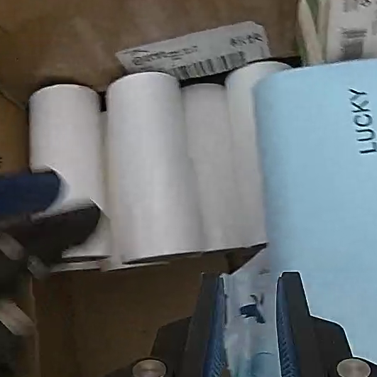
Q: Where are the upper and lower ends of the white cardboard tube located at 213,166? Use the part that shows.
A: 202,83 and 224,249
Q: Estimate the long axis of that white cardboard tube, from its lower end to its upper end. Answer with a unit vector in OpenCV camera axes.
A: x=-0.12, y=-0.98, z=0.14
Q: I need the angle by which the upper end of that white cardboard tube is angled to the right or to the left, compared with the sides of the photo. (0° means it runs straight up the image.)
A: 7° left
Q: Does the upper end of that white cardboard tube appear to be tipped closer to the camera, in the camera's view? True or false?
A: false
